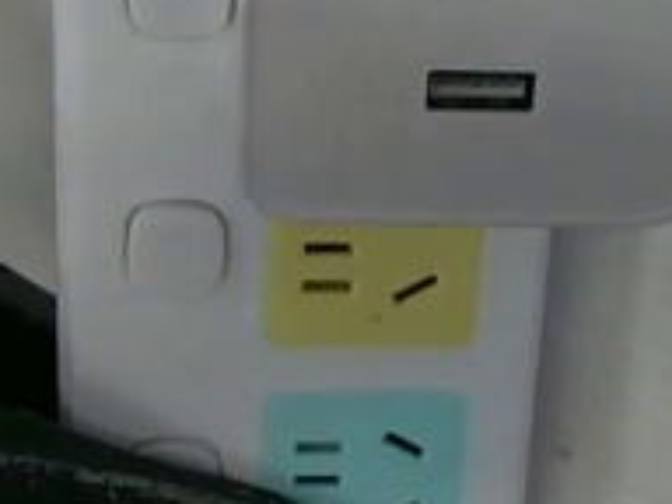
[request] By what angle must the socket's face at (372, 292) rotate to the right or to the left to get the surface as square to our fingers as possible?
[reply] turn it left by 8 deg
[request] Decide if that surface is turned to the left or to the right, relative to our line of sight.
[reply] right
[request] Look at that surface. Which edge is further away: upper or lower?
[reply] lower
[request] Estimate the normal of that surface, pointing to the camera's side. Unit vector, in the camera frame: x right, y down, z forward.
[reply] [0.11, 0.38, -0.92]
